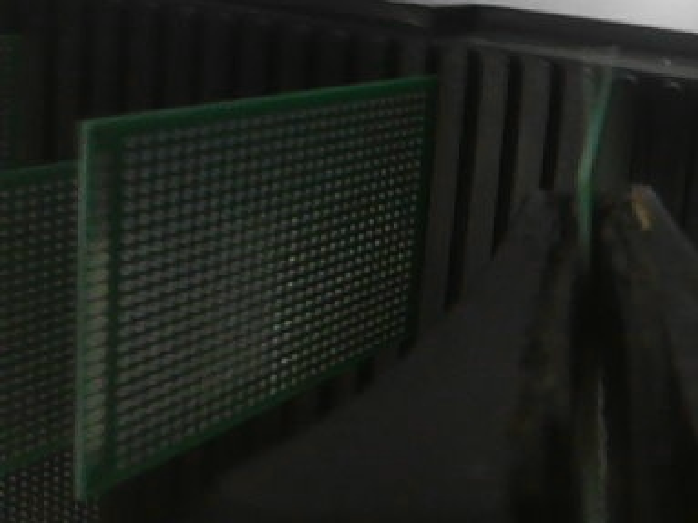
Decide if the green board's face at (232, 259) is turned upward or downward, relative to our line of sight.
Down
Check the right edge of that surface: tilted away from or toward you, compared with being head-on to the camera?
Away
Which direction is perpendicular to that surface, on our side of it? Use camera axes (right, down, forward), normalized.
[0.70, 0.32, -0.64]
